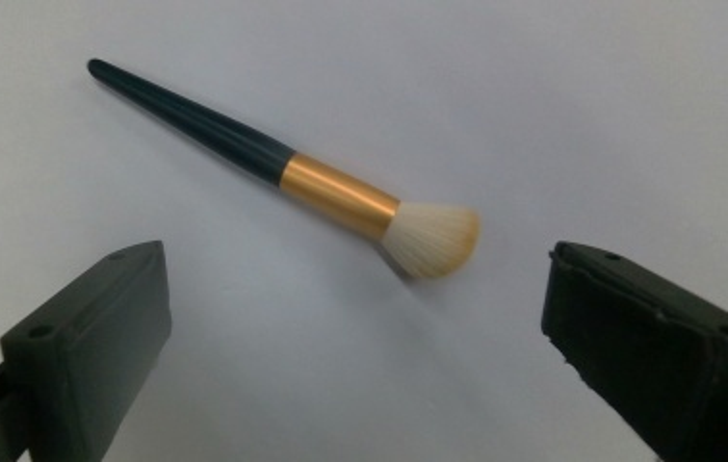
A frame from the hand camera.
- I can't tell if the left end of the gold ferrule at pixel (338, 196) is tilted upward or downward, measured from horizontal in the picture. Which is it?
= Up
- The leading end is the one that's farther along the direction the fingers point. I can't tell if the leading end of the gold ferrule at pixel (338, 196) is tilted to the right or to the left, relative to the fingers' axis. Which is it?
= Left
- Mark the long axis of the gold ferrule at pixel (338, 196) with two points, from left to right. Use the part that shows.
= (286, 168) and (389, 224)
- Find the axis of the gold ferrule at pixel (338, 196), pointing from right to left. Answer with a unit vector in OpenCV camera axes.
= [-0.88, -0.48, 0.04]
